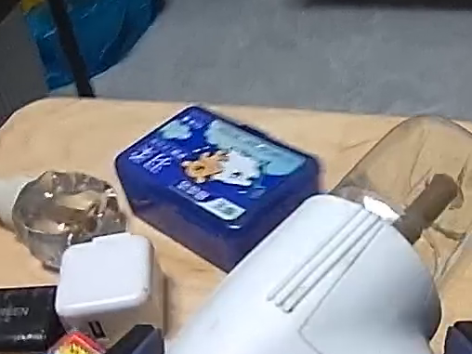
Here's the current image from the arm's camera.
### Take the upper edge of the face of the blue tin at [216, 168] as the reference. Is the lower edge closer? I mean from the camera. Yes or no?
yes

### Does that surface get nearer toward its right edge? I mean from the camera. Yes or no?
yes

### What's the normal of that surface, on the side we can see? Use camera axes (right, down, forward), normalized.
[-0.19, -0.75, -0.64]

